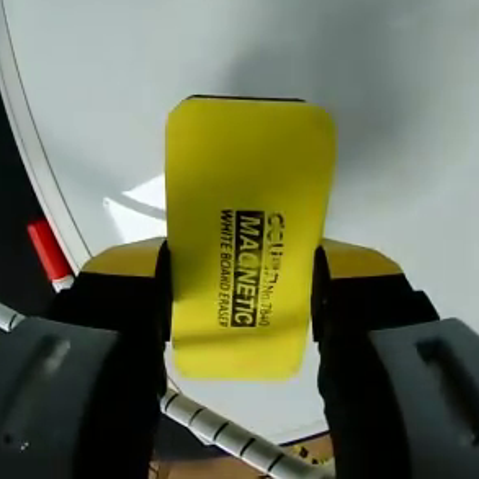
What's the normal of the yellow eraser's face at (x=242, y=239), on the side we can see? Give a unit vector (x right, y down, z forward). [0.01, 0.41, -0.91]
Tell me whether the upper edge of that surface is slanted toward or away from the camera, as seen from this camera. Toward the camera.
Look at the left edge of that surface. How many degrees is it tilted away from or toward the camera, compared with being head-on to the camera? 1° toward the camera.
